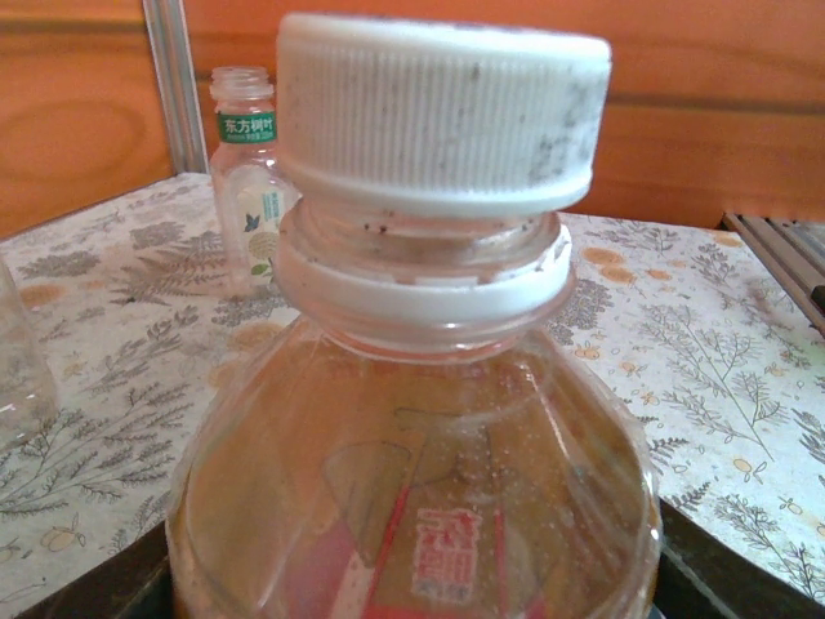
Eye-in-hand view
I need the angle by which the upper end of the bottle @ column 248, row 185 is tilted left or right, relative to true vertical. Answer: 5° right
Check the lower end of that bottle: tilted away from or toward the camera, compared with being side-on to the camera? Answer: Away from the camera
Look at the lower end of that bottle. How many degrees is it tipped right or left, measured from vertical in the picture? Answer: 2° right
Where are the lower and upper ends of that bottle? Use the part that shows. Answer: column 252, row 294 and column 244, row 66
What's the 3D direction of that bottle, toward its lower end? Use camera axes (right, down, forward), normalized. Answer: (-0.07, 0.93, 0.36)
